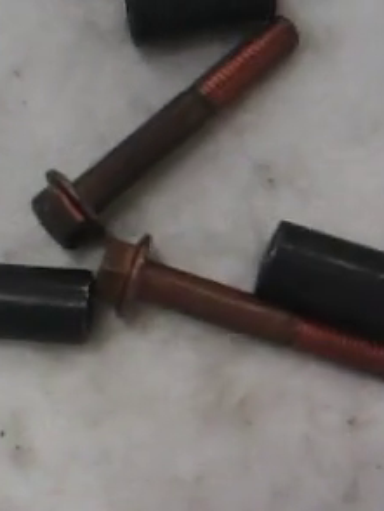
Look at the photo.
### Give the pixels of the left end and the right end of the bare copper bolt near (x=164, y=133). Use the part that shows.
(x=46, y=230) and (x=293, y=25)

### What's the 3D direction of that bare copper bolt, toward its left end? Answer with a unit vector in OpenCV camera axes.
x=-0.74, y=0.62, z=-0.26

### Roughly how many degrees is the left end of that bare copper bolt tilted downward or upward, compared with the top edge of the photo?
40 deg downward

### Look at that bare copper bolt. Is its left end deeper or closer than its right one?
Closer

